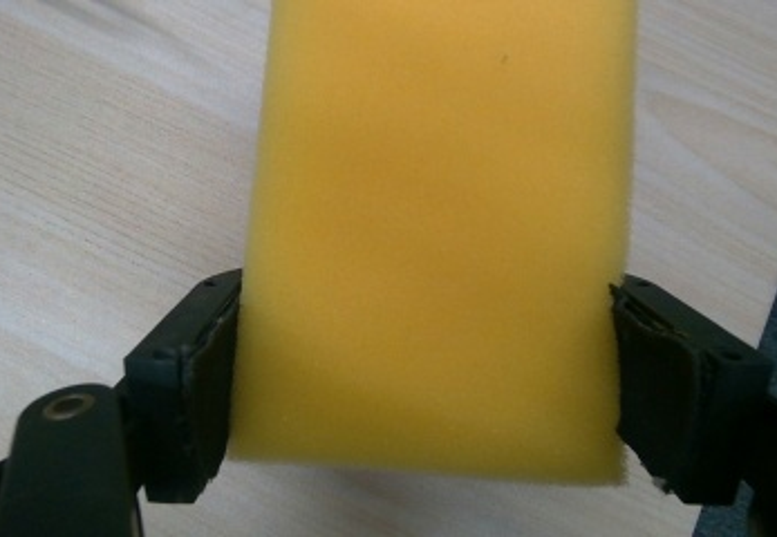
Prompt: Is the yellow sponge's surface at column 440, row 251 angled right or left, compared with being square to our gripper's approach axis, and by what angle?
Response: 0 degrees

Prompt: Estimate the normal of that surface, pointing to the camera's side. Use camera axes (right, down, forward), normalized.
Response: [0.04, -0.07, -1.00]

